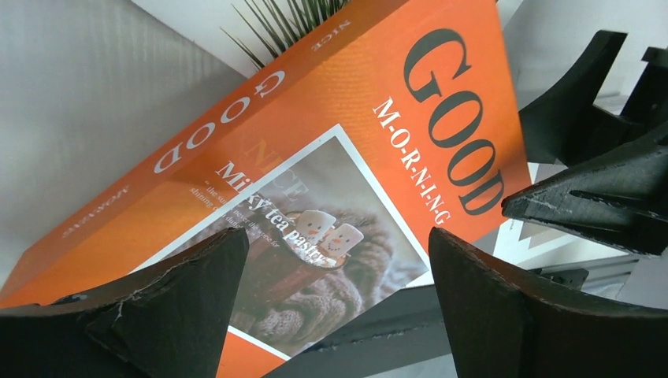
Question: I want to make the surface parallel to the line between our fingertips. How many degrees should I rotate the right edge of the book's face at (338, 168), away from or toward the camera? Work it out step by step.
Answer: Normal (right, down, forward): [0.29, 0.55, -0.78]
Line between the fingertips: [1.00, 0.00, -0.02]
Result: Turn it toward the camera by 18 deg

